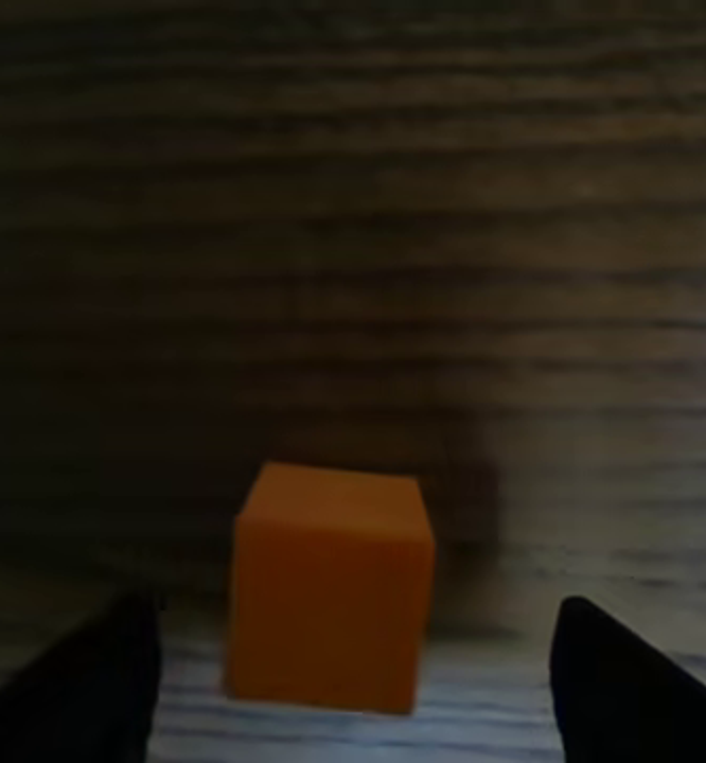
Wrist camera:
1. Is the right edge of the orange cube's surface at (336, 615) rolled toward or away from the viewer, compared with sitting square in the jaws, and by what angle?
away from the viewer by 4 degrees
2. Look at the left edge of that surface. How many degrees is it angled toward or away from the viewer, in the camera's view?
0 degrees
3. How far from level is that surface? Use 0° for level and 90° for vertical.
2 degrees
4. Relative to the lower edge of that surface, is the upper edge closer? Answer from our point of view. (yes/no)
yes
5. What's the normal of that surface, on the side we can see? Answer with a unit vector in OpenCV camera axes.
(0.02, 0.11, -0.99)
